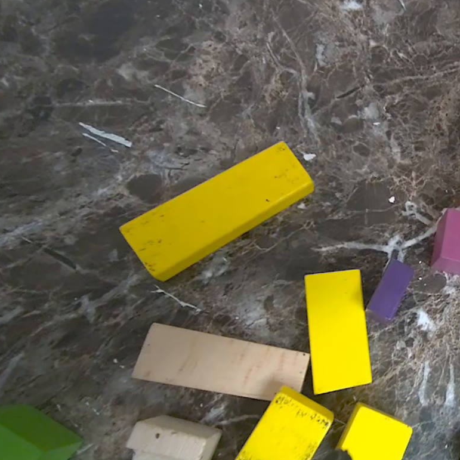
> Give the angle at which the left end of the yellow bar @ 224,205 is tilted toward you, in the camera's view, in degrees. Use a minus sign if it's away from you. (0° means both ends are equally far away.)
1
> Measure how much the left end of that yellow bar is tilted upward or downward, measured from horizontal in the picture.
Downward by 31°
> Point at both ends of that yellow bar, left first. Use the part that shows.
137,259 and 299,160
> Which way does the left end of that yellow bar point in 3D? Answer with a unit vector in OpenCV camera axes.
[-0.82, 0.58, 0.00]
